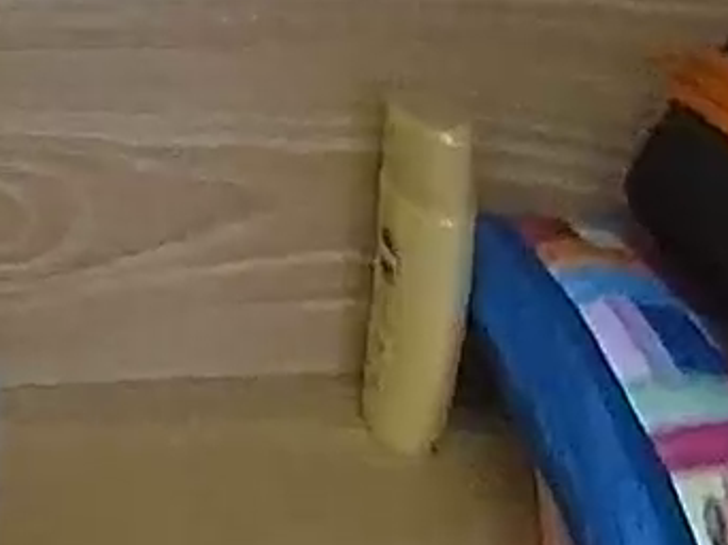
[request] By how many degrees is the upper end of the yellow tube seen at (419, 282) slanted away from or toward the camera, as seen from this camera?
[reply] Toward by 25 degrees.
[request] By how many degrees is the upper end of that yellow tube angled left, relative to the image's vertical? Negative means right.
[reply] -5
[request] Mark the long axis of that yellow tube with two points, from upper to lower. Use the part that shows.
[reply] (430, 108) and (397, 456)
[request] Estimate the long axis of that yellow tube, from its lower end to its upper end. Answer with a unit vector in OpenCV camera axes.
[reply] [0.09, -0.90, -0.42]
